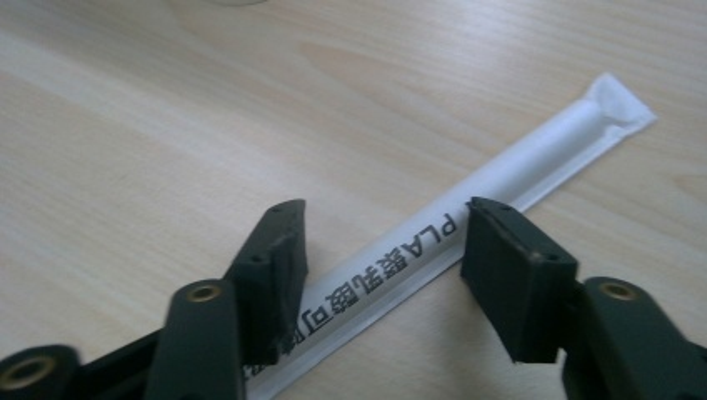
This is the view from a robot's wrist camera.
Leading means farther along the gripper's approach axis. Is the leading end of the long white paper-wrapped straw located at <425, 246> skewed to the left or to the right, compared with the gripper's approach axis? right
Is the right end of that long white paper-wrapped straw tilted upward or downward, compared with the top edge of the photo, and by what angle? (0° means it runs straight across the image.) 38 degrees up
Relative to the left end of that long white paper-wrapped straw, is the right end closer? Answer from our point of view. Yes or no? no
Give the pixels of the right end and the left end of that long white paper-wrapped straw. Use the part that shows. <624, 88> and <244, 388>
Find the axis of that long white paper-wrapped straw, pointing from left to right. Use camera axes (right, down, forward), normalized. (0.79, -0.56, 0.23)
